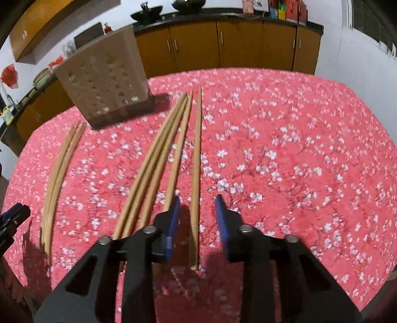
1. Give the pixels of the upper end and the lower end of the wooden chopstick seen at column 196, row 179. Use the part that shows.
column 199, row 87 and column 193, row 270
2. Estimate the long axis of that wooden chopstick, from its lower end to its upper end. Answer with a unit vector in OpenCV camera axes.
(0.03, -0.81, 0.58)
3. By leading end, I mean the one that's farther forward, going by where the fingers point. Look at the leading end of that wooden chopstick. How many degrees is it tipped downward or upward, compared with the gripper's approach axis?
40° upward
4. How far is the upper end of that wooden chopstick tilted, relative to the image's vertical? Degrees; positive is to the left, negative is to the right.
-2
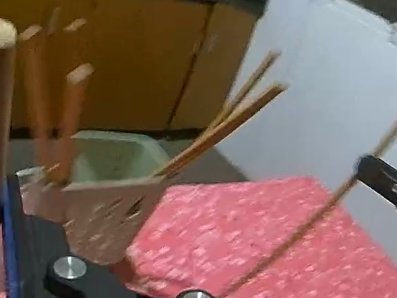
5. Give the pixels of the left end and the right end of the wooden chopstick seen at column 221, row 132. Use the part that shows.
column 155, row 178 and column 283, row 82
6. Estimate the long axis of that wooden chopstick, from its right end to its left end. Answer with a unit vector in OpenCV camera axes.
(-0.76, 0.51, 0.41)
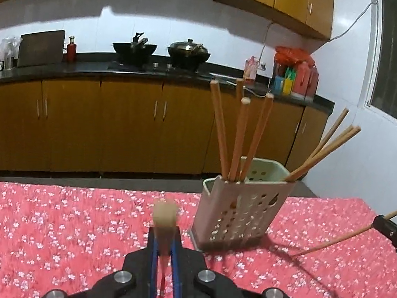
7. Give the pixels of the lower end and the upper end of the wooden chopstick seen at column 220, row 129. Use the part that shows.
column 225, row 180 and column 214, row 79
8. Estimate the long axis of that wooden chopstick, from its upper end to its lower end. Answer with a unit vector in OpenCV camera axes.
(0.15, 0.77, 0.62)
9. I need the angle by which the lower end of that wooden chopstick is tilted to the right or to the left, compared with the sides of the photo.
7° to the right
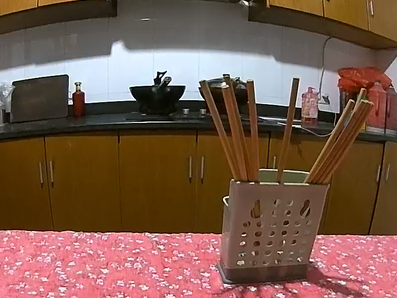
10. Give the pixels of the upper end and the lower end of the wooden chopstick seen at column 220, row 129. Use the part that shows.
column 201, row 80 and column 237, row 180
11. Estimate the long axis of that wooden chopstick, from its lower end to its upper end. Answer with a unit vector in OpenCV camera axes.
(-0.34, -0.88, -0.32)
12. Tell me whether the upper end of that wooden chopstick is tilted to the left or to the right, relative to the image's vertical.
to the left
